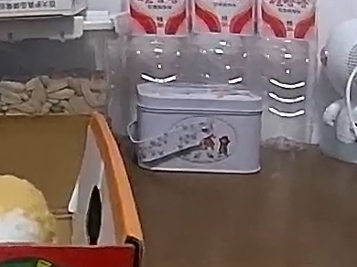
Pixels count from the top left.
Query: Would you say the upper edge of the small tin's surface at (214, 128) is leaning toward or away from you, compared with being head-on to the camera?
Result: toward
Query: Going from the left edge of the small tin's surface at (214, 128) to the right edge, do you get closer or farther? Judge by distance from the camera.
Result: farther
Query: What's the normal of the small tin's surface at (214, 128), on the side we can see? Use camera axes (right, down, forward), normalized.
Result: [0.12, 0.17, -0.98]
